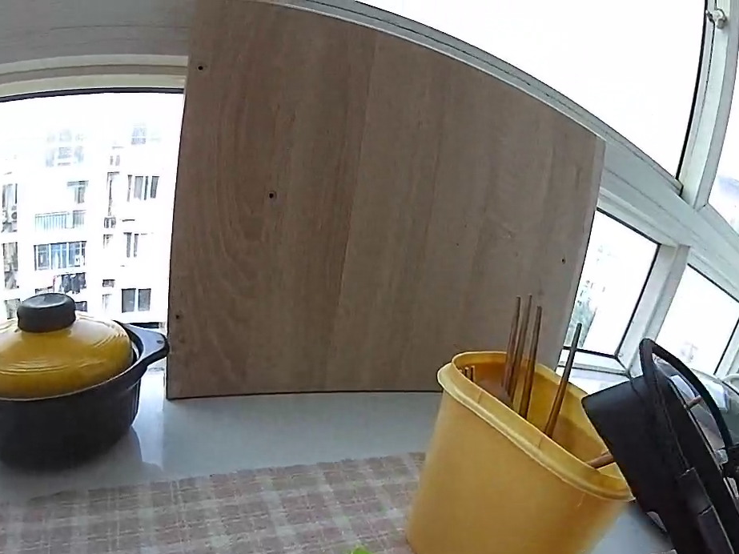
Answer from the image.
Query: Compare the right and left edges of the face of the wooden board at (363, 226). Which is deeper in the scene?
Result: The right edge
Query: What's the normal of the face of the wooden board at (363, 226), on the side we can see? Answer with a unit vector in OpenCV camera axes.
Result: [0.48, 0.18, -0.86]
